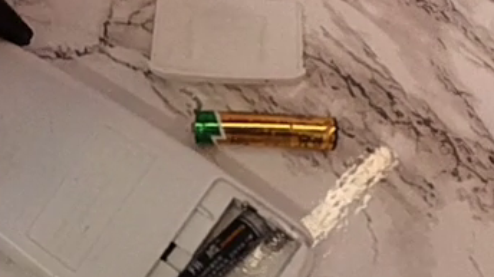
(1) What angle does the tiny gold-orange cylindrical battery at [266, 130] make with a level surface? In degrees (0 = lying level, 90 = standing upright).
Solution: 2 deg.
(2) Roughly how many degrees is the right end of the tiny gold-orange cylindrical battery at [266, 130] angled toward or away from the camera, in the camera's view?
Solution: 6 deg away from the camera.
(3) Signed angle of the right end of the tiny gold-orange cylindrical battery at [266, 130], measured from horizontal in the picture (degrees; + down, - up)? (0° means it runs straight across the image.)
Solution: 5
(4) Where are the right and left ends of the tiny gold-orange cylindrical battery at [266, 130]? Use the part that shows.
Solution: [337, 137] and [194, 126]
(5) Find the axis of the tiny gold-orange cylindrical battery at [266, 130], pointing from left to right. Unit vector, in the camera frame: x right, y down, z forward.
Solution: [1.00, 0.06, 0.07]
